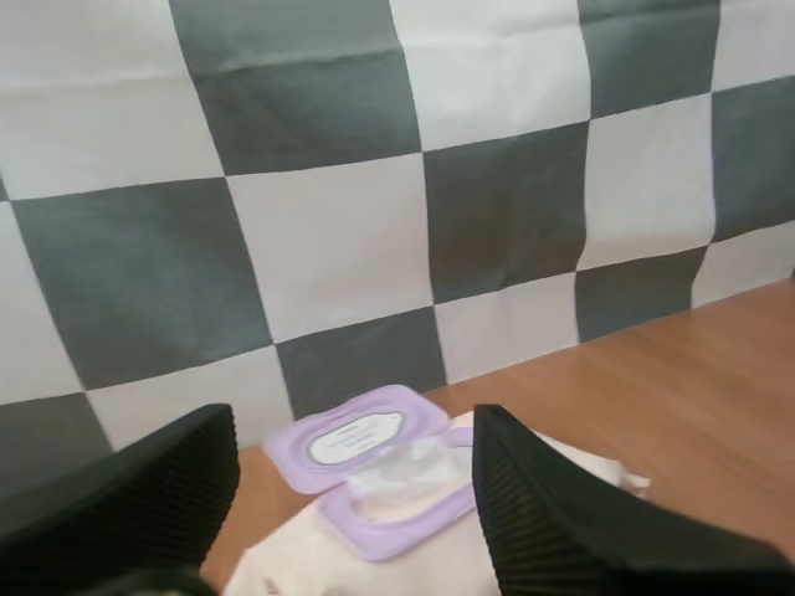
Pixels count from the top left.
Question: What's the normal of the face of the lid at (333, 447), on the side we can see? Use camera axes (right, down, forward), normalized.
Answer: [-0.02, -0.94, -0.33]

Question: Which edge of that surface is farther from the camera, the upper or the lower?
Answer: the upper edge

